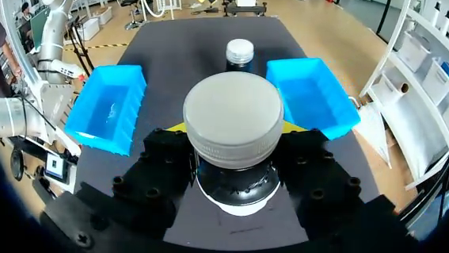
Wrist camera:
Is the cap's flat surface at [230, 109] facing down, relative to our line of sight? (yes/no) no
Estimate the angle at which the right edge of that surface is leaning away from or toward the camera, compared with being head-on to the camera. toward by 5 degrees
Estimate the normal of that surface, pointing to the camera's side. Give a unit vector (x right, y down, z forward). x=-0.11, y=-0.41, z=-0.90
